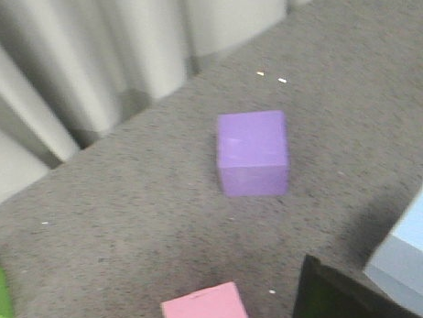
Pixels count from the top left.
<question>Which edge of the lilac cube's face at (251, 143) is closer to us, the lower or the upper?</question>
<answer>the lower edge</answer>
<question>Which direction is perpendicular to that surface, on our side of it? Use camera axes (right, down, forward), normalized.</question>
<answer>[-0.08, -0.52, -0.85]</answer>
